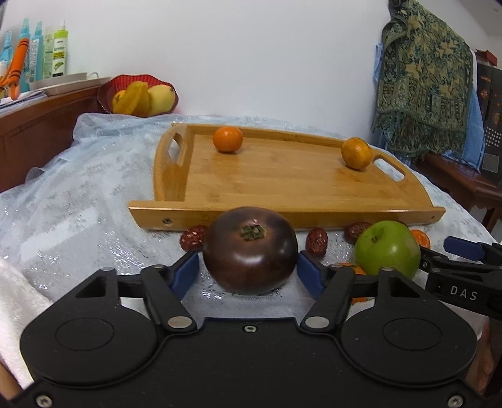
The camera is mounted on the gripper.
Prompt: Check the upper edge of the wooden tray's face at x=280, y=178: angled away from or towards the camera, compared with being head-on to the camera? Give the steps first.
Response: Normal (right, down, forward): x=0.14, y=-0.83, z=-0.54
Result: Away from the camera

